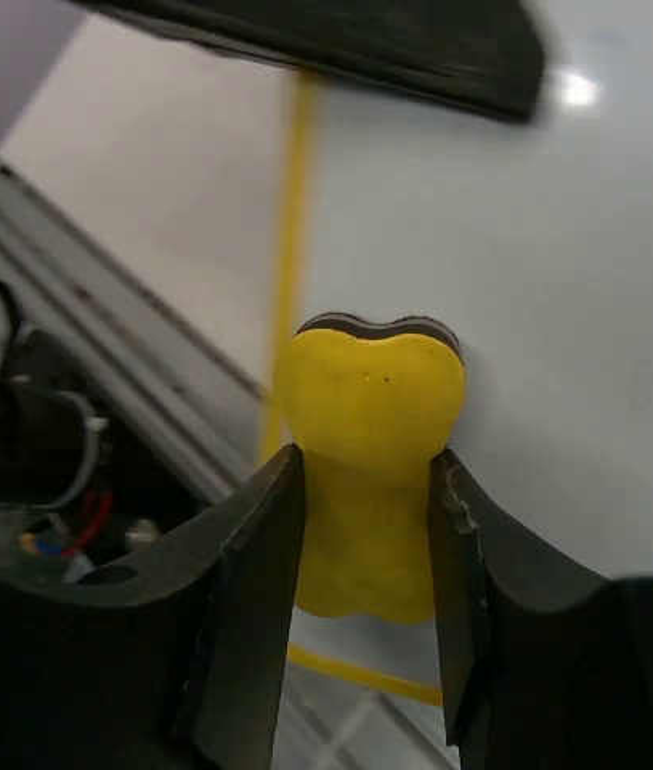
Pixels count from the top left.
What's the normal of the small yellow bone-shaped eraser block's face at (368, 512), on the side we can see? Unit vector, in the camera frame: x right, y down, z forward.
(-0.13, 0.42, -0.90)
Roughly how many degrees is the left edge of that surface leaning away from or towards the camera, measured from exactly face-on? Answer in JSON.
{"direction": "away", "degrees": 5}
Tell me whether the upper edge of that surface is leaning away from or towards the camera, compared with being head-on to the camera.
Towards.
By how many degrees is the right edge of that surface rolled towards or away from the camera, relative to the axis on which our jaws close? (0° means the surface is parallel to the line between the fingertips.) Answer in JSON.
{"direction": "towards", "degrees": 2}
